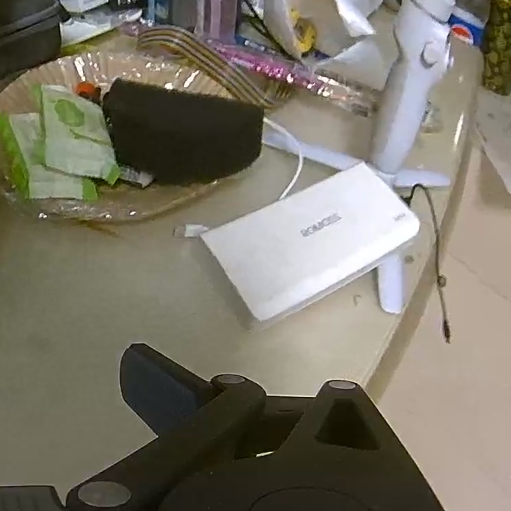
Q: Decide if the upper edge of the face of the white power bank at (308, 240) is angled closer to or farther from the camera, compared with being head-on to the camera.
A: Farther.
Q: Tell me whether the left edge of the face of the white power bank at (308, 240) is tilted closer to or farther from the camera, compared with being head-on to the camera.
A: Closer.
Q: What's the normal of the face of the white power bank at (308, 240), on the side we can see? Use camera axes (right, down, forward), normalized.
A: (0.14, -0.59, -0.79)
